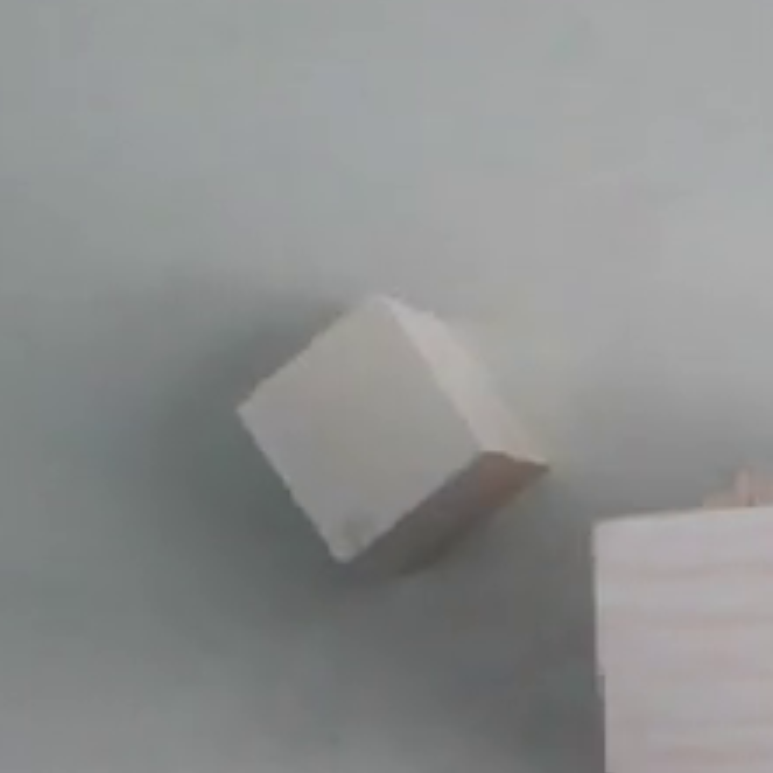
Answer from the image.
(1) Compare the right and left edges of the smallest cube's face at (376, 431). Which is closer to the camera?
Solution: right
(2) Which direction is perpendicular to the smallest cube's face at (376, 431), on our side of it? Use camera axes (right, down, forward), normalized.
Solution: [-0.40, -0.14, -0.91]
